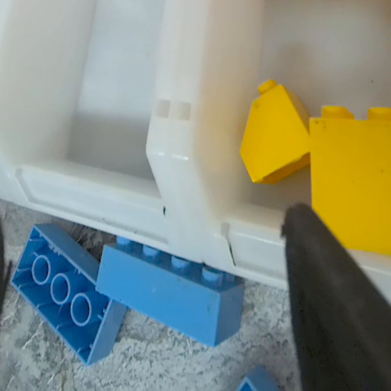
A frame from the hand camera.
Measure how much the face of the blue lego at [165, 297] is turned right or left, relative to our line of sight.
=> 29° left
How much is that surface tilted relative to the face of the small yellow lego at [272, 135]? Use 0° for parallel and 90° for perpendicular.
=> 1°
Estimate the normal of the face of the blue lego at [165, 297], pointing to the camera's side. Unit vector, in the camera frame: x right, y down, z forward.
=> [-0.42, 0.02, -0.91]
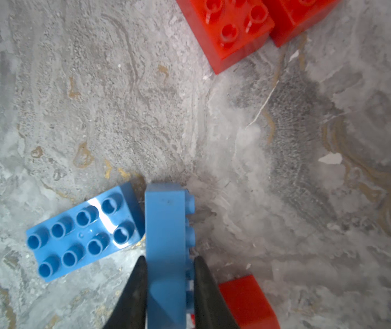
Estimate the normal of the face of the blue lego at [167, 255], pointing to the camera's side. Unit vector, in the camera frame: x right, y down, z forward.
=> [0.15, -0.05, -0.99]
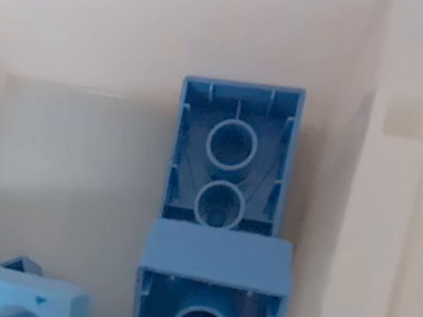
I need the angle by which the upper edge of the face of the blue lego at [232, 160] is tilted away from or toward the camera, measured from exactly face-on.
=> 17° away from the camera
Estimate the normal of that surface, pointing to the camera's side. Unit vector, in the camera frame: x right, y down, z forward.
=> [-0.03, -0.30, -0.95]
